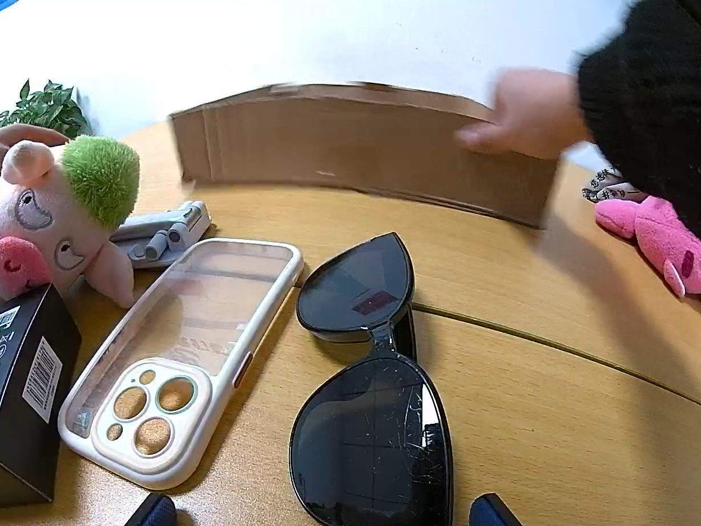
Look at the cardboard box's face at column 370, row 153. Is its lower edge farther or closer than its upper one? Farther
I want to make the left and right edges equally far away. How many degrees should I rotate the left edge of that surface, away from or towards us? Turn it 9° towards us
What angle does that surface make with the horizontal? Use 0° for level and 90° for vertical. 86°
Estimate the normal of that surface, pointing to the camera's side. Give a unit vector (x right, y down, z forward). [-0.19, 0.59, -0.78]
